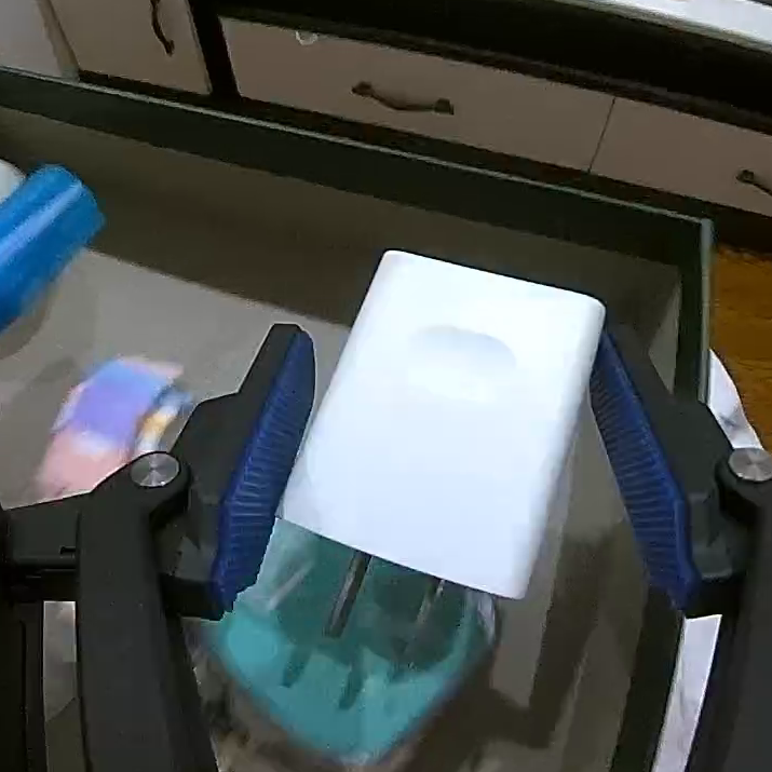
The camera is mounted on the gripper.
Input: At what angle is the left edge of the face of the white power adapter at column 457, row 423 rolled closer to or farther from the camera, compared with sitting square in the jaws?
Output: 5° farther from the camera
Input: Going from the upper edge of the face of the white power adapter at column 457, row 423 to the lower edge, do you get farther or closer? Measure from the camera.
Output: closer
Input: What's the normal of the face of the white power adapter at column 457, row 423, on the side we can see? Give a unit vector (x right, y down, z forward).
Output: [-0.16, -0.31, -0.94]
